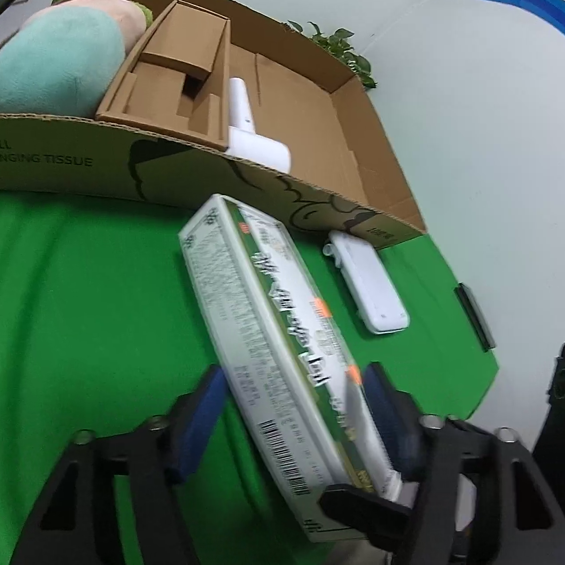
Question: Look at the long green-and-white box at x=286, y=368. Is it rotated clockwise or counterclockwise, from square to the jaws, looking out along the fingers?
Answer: Counterclockwise

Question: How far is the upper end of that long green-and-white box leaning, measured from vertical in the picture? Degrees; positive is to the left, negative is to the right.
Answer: 24

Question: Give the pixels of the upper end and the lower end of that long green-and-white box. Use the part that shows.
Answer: x=215, y=194 and x=367, y=533

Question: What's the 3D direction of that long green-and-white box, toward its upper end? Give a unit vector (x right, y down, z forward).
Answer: [-0.39, -0.85, 0.36]

